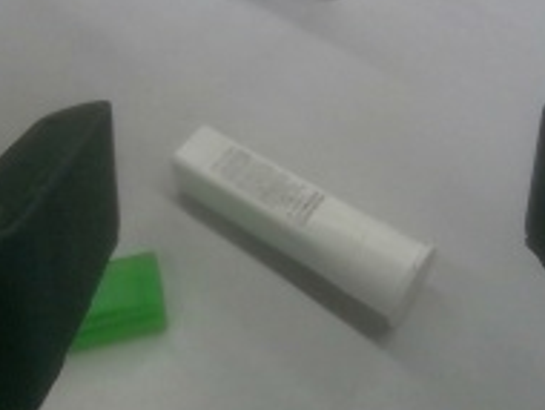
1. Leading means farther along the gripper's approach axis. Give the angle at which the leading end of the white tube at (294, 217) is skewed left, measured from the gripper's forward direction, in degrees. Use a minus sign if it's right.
55
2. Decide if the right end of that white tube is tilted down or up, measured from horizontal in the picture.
down
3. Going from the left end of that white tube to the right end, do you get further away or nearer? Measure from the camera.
nearer
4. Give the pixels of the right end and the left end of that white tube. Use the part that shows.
(417, 287) and (177, 151)
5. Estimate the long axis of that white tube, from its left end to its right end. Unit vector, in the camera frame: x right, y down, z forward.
[0.81, 0.45, -0.38]
